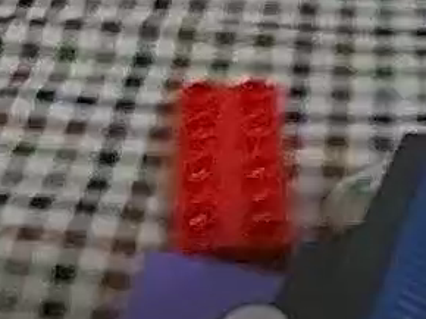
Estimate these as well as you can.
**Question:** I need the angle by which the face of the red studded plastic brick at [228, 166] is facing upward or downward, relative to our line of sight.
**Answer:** up by 46 deg

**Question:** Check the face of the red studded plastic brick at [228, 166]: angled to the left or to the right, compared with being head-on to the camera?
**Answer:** left

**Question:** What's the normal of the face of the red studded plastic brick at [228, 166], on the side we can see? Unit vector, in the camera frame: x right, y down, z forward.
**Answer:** [-0.11, -0.72, -0.69]

